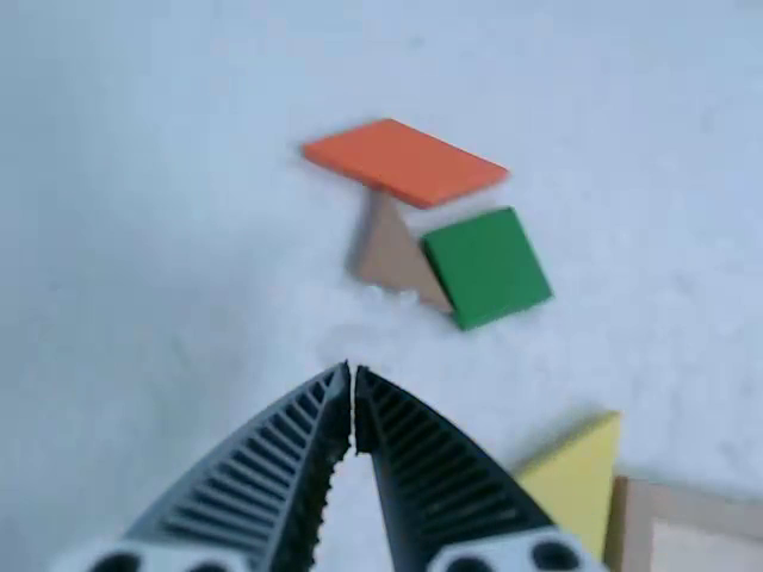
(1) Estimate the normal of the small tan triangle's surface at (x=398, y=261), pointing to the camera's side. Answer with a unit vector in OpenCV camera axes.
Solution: x=0.13, y=-0.25, z=-0.96
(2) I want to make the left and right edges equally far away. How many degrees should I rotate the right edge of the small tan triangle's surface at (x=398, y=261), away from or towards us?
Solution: turn it 10° towards us
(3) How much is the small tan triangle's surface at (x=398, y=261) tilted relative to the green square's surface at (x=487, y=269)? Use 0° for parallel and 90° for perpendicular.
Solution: 0°
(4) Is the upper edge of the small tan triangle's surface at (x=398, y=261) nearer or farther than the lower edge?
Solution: farther
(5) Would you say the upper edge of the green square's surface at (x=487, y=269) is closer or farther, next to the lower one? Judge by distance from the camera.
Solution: farther
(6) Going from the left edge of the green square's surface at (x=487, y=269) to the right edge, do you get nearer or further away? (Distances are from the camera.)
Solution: further away
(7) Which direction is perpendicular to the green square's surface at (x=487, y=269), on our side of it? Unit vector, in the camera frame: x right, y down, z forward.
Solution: x=0.13, y=-0.26, z=-0.96
